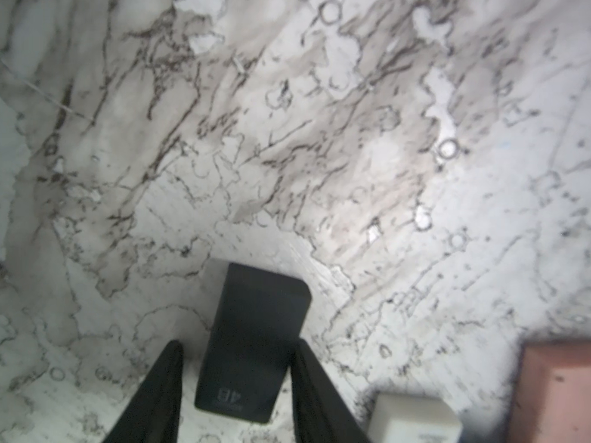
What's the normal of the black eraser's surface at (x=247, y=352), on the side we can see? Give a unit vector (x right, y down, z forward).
x=0.21, y=0.34, z=-0.92
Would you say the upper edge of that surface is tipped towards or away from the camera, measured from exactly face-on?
towards the camera
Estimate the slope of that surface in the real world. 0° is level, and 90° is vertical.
2 deg
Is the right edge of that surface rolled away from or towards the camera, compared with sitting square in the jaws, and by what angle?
0 deg
